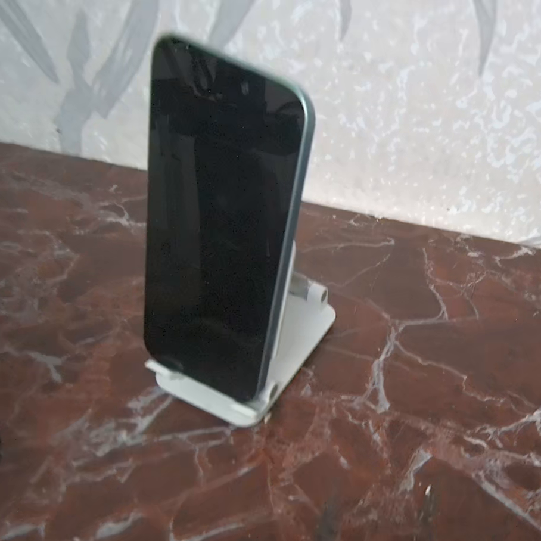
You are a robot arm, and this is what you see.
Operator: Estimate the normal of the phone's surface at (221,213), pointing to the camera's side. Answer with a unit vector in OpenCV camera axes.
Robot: x=-0.52, y=0.22, z=-0.82
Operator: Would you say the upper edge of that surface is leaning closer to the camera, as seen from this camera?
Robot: Yep.
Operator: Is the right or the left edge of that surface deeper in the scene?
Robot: Left.
